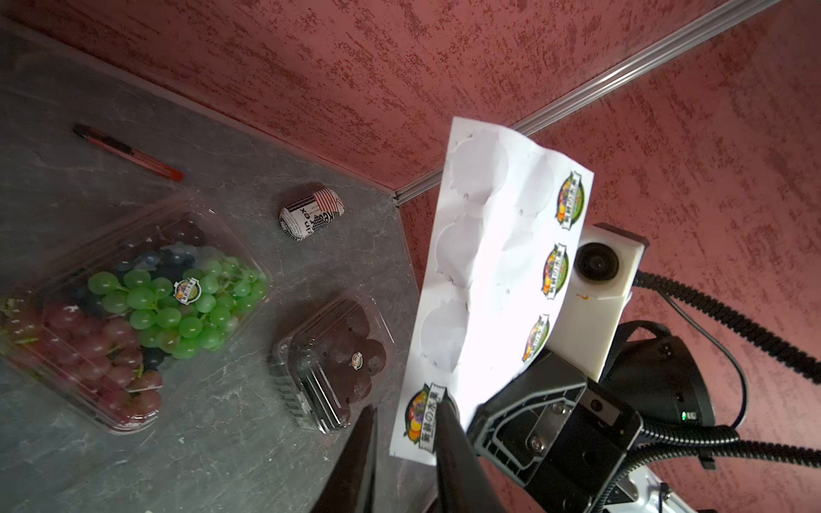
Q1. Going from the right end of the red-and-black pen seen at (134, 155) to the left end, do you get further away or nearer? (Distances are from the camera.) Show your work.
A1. Ends: left (73, 126); right (183, 179)
Axis, right to left (right, down, forward): (-0.50, -0.31, -0.81)
Result: nearer

